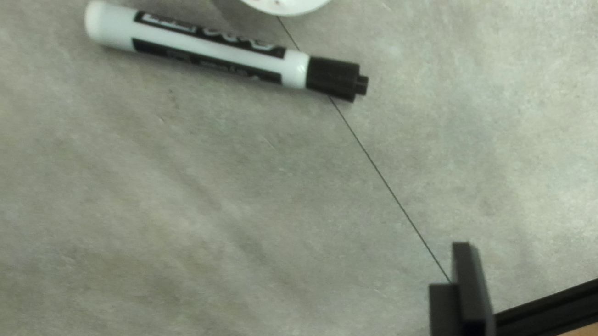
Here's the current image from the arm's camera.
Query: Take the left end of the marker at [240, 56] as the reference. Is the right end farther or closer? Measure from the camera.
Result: closer
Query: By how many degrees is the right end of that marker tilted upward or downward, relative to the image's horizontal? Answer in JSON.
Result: {"direction": "down", "degrees": 13}
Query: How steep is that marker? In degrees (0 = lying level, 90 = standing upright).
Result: 0 degrees
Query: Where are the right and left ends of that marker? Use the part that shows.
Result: [367, 85] and [85, 20]
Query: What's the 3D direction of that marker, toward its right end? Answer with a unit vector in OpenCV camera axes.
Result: x=0.98, y=0.18, z=-0.13
